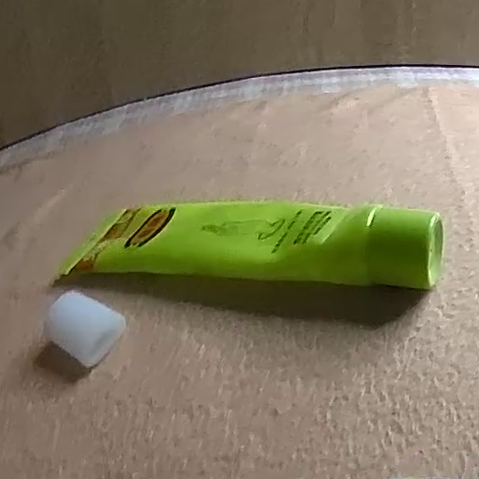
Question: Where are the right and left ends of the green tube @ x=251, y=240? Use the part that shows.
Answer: x=441, y=257 and x=61, y=244

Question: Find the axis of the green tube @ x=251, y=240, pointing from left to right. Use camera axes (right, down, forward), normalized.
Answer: [0.85, 0.05, -0.53]

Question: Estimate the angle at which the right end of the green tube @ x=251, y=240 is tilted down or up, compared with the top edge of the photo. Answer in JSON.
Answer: {"direction": "down", "degrees": 2}

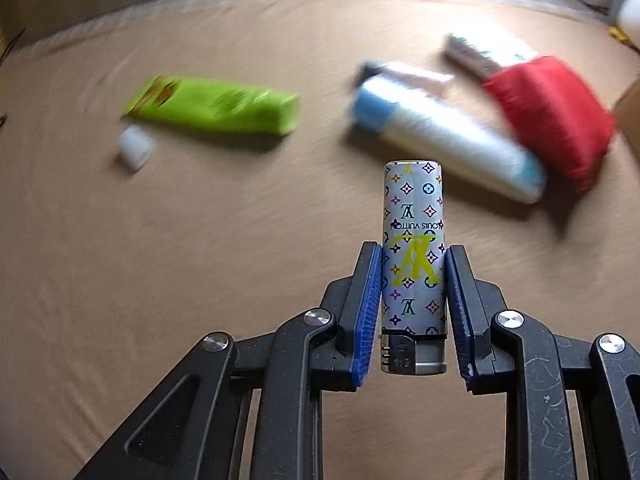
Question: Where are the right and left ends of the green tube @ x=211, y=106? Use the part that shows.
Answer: x=298, y=117 and x=125, y=97

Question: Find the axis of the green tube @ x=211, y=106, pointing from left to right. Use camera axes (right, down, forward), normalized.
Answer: [0.95, 0.19, -0.24]

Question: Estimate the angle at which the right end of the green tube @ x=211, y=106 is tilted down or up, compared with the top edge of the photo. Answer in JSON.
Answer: {"direction": "down", "degrees": 7}

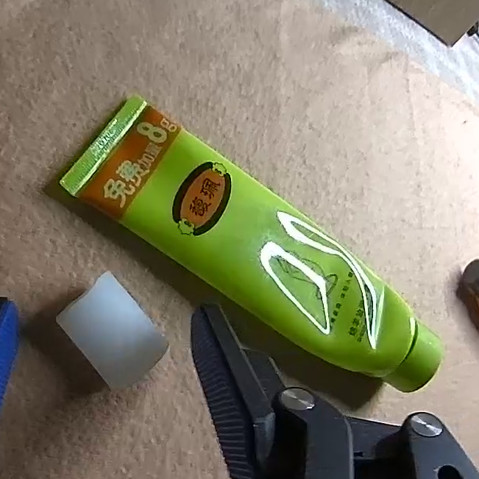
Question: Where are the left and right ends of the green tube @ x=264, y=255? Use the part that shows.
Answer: x=91, y=133 and x=429, y=380

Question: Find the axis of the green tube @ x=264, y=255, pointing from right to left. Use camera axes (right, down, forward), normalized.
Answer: [-0.80, -0.57, -0.20]

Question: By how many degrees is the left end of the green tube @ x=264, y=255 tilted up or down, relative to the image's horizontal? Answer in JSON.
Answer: {"direction": "up", "degrees": 36}

